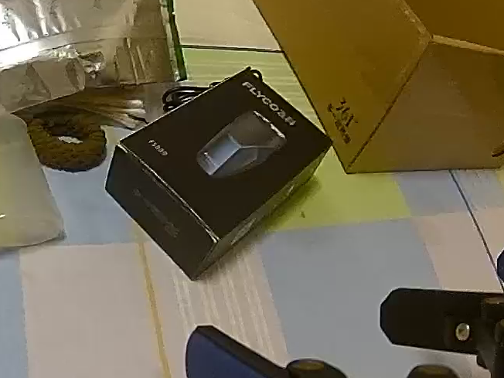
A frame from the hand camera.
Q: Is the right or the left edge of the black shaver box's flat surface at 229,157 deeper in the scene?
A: right
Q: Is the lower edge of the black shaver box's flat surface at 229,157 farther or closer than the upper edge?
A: closer
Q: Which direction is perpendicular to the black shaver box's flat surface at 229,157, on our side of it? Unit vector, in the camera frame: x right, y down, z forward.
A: x=0.39, y=-0.59, z=-0.71
